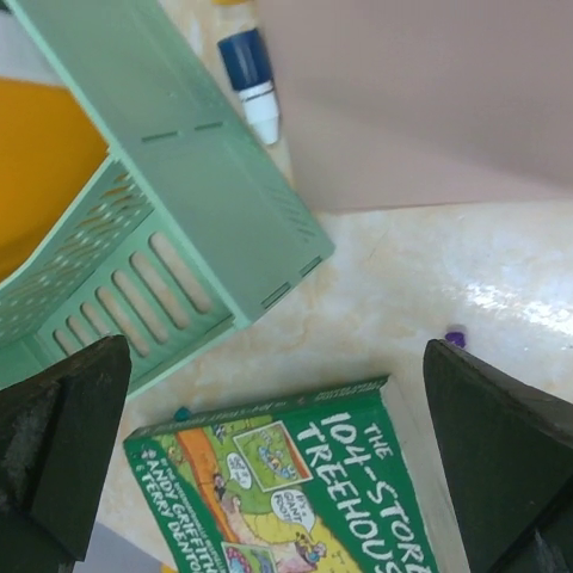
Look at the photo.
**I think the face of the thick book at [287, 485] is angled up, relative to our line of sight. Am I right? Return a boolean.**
false

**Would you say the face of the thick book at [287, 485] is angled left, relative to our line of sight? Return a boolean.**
true

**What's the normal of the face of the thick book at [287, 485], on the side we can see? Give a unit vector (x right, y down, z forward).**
(-0.43, 0.26, -0.86)

